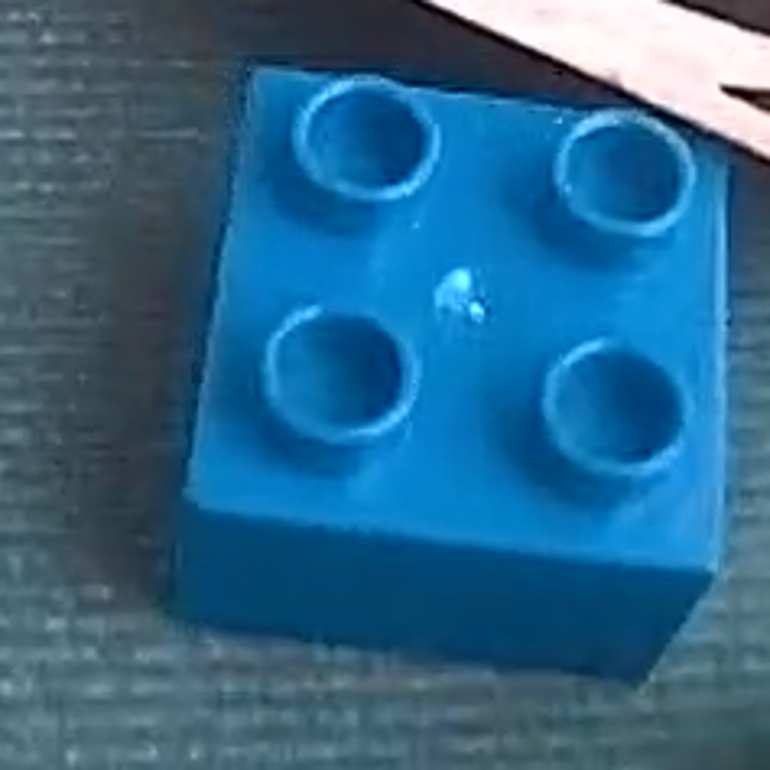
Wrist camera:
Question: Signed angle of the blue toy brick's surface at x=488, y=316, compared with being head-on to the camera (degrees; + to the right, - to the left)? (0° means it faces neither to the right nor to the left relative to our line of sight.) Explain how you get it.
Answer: Normal (right, down, forward): (0.08, -0.42, -0.91)
Result: 8

